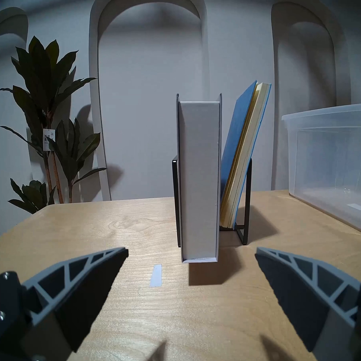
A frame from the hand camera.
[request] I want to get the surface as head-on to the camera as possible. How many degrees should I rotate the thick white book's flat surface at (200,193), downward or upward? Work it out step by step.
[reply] Normal (right, down, forward): (-0.04, 0.19, -0.98)
Result: turn it upward by 15 deg
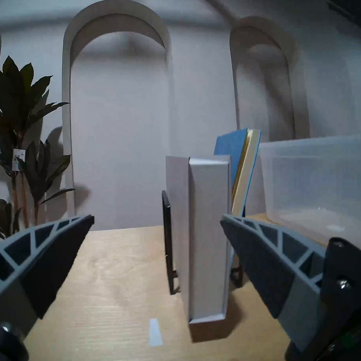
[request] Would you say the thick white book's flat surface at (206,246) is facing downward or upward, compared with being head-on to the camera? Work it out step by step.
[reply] Normal (right, down, forward): (0.20, 0.12, -0.97)
Result: downward
